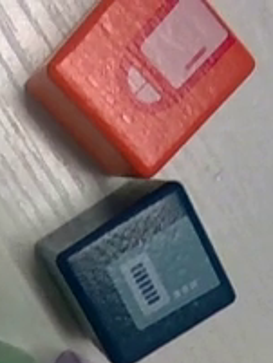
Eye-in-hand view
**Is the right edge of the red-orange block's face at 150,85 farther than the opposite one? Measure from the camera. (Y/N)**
Y

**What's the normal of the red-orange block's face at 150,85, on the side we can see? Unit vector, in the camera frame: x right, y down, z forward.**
[0.27, 0.04, -0.96]

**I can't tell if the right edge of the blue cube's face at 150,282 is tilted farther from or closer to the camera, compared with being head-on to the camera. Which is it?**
farther from the camera

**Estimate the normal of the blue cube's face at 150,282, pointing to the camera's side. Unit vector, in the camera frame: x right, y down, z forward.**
[0.25, 0.03, -0.97]

